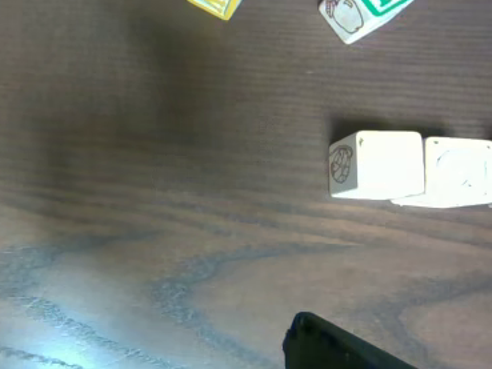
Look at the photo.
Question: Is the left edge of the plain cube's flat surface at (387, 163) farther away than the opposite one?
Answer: No.

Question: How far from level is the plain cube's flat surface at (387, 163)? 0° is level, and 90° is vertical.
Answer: 1 deg.

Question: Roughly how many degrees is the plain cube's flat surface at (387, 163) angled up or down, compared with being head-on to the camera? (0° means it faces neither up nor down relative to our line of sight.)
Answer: 11 deg up.

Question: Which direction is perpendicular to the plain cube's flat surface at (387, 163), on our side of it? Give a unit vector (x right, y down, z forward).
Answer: [0.26, -0.12, -0.96]

